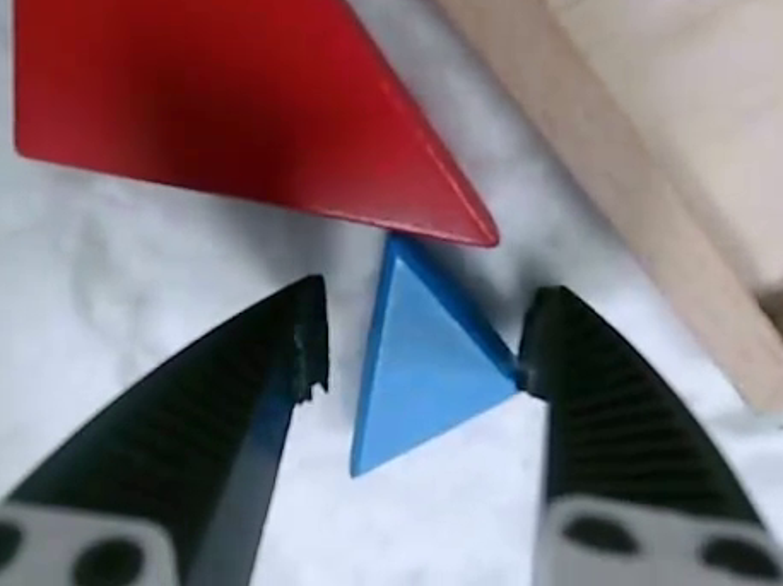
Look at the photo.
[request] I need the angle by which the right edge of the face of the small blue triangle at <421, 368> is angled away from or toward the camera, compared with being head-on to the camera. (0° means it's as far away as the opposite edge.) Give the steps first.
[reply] Normal (right, down, forward): (0.00, 0.57, -0.82)
Result: Away from the camera by 2°.
